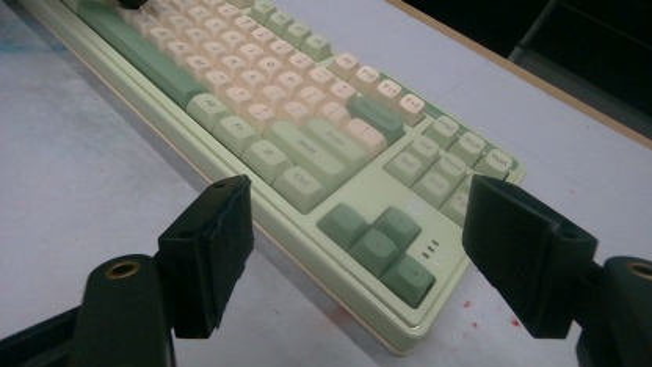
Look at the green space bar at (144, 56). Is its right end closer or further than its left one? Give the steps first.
Ends: right (196, 99); left (79, 3)
Axis, left to right (right, down, forward): x=0.75, y=0.59, z=-0.31
Result: closer

